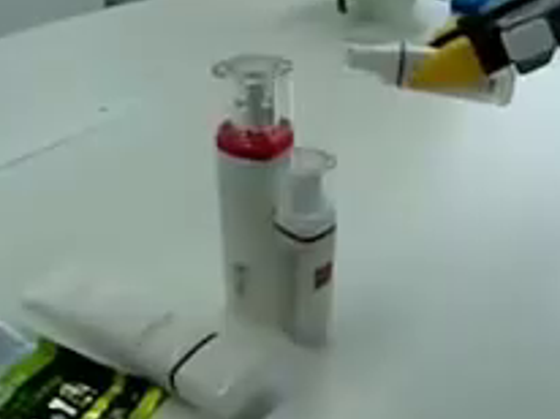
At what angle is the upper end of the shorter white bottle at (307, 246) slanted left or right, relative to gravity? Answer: 3 degrees left
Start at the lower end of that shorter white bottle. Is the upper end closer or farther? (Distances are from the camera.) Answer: closer
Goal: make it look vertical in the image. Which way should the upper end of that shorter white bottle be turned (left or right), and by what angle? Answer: turn it 2 degrees right
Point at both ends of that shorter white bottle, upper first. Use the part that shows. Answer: (303, 148) and (309, 344)
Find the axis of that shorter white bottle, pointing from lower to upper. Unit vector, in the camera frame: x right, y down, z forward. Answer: x=-0.05, y=-0.89, z=-0.46
